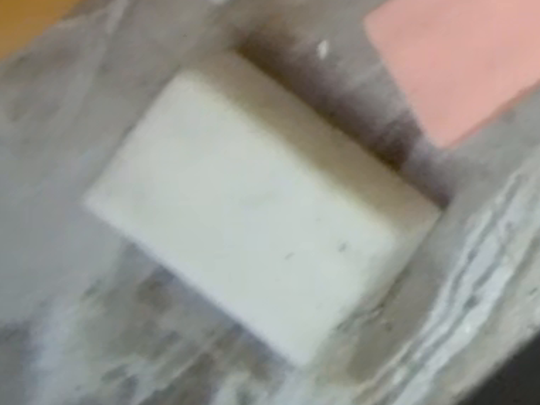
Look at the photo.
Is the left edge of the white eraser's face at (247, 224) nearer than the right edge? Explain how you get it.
Normal (right, down, forward): [-0.63, 0.30, -0.72]
Result: No.
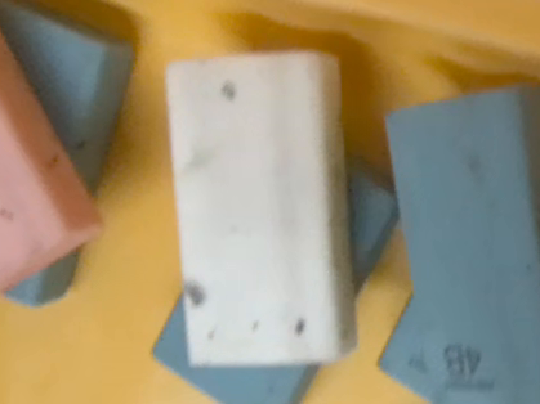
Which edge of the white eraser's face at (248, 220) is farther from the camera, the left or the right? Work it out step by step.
Normal (right, down, forward): [-0.42, 0.10, -0.90]
Result: The left edge.
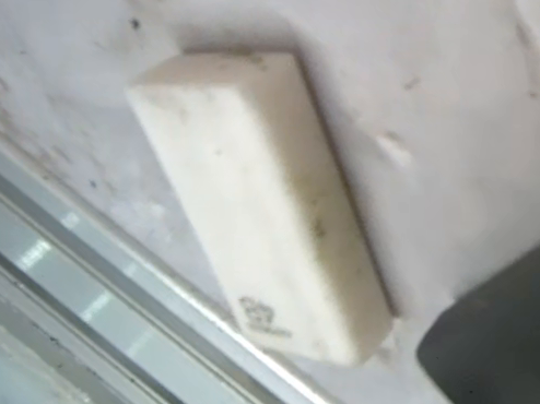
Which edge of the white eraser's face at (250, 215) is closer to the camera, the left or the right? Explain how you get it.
Normal (right, down, forward): [-0.64, 0.56, -0.52]
Result: The right edge.
